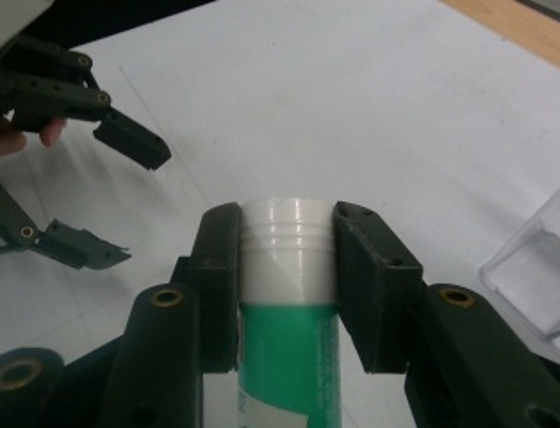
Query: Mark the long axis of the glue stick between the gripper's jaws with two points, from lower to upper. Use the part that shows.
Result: (291, 427) and (281, 198)
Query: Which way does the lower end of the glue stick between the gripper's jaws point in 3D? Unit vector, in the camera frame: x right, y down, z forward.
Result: (0.04, 0.96, -0.27)
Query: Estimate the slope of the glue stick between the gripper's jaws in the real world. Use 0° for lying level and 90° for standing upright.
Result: 18 deg
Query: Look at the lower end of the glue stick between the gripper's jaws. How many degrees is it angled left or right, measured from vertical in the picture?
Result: 2 deg right
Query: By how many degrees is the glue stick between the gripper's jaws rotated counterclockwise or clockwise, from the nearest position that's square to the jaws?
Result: 2 deg counterclockwise
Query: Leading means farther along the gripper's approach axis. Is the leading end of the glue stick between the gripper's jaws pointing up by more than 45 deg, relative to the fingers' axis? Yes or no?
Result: yes
